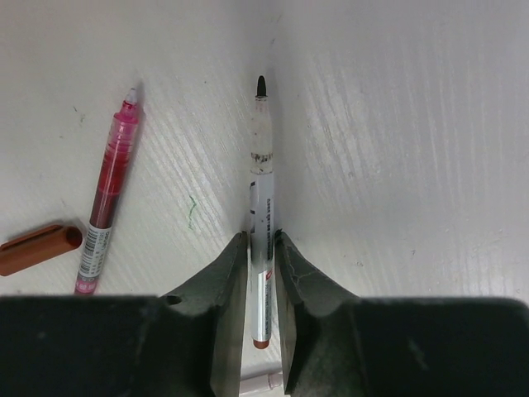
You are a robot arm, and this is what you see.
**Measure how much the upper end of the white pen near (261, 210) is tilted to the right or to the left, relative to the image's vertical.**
To the right by 1°

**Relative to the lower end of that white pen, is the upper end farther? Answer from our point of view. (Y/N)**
N

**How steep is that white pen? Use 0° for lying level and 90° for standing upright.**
3°

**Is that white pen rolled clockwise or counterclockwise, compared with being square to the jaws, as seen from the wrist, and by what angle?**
Clockwise by 1°

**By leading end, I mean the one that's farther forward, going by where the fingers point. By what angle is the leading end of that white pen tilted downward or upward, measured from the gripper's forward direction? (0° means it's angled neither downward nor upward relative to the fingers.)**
Upward by 62°

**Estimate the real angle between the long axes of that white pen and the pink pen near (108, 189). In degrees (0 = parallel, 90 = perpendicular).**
22°

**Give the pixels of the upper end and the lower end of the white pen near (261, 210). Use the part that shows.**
(263, 76) and (260, 348)

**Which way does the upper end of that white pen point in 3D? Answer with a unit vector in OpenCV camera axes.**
(0.01, -0.93, -0.38)

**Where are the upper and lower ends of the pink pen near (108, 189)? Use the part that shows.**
(133, 88) and (84, 294)

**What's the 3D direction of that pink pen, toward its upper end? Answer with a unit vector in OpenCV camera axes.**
(0.39, -0.84, -0.37)

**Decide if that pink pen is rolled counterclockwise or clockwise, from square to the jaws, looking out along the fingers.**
Clockwise

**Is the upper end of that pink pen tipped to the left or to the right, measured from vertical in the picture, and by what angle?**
To the right by 13°

